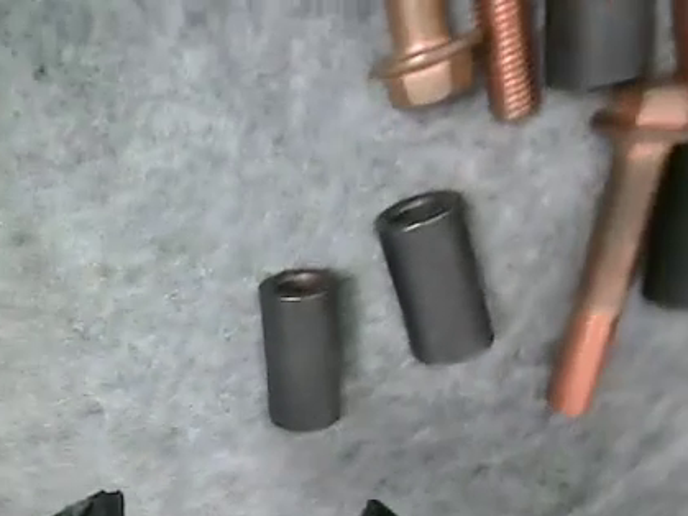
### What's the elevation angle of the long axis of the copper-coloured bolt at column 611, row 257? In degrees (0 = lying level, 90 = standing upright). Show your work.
Ends: upper column 658, row 82; lower column 567, row 415
Axis, lower to upper (right, down, forward): (0.04, -0.92, -0.40)
Up: (0.14, 0.31, -0.94)
Result: 6 degrees

